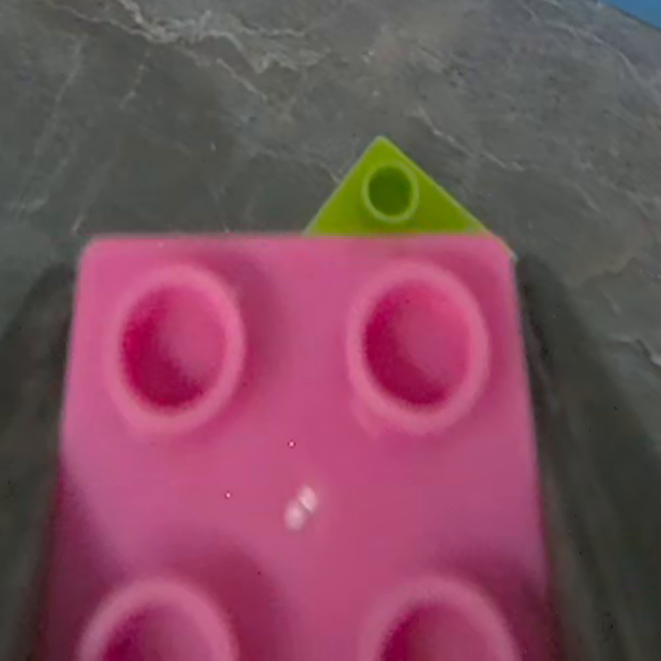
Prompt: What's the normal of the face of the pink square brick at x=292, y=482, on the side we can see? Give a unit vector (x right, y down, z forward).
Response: x=0.01, y=-0.10, z=-0.99

